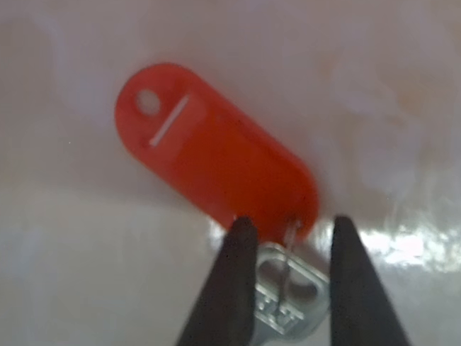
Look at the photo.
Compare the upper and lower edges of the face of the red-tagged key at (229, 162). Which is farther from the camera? lower
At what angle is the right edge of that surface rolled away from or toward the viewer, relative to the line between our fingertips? 4° toward
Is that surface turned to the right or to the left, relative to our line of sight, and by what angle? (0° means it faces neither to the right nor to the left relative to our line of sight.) 11° left
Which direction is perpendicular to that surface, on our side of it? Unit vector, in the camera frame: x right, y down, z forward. [-0.16, 0.51, -0.85]
